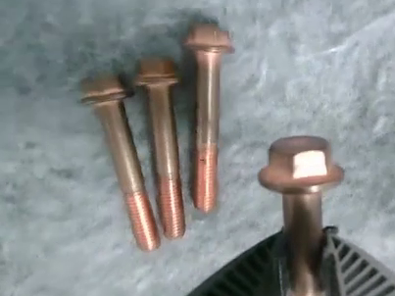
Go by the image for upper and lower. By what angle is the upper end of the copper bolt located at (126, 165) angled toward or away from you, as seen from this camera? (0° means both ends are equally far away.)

Toward me by 11 degrees

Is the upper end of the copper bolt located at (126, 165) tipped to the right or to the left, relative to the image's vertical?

To the left

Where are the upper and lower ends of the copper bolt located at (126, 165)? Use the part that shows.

(100, 76) and (151, 250)

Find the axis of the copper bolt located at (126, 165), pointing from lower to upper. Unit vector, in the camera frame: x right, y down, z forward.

(-0.22, -0.96, -0.18)

